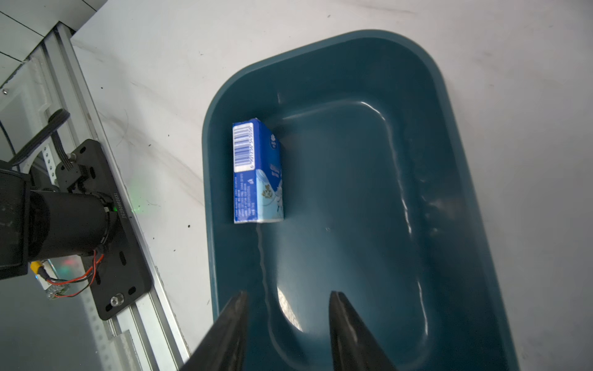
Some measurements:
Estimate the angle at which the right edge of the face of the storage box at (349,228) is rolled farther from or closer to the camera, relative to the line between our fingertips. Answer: closer to the camera by 13°
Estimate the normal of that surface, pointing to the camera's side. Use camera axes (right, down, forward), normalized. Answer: (-0.19, -0.12, -0.97)
